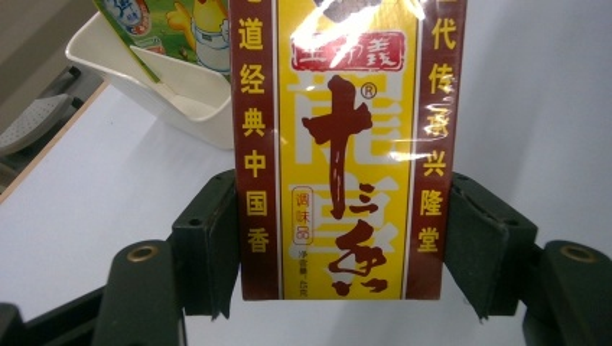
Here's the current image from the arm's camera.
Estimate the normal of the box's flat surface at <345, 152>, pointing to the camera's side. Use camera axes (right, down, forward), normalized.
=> (-0.04, 0.18, -0.98)
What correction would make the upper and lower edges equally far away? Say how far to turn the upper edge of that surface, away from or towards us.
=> turn it 7 deg away from us
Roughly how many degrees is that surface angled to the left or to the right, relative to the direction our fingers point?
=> 2 deg left
